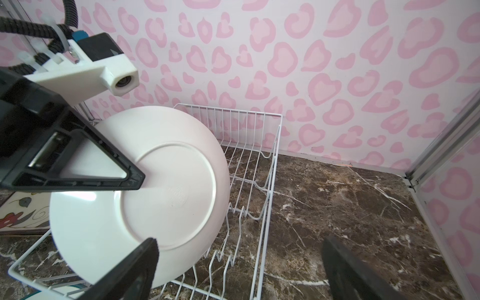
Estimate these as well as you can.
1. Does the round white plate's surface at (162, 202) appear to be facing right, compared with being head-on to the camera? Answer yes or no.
Yes
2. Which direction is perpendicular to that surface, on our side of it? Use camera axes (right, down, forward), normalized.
(0.69, -0.15, -0.70)
